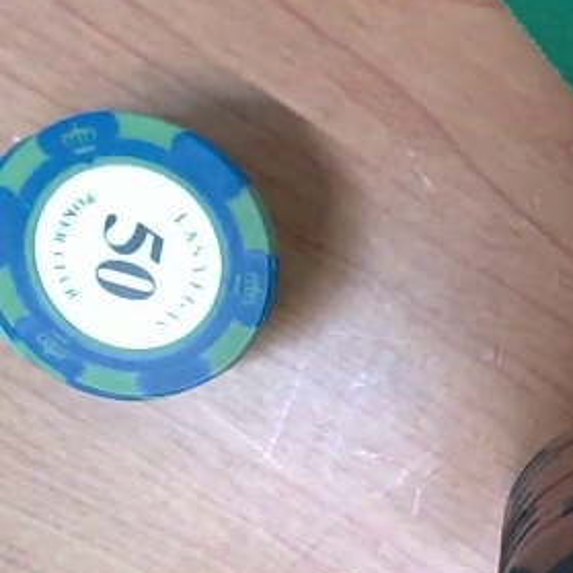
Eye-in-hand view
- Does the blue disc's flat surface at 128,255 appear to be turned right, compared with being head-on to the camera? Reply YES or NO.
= NO
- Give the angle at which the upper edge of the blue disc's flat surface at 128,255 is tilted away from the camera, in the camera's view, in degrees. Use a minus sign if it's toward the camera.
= -5
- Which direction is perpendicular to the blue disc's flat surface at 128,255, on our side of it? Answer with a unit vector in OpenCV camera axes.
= (-0.39, 0.11, -0.91)
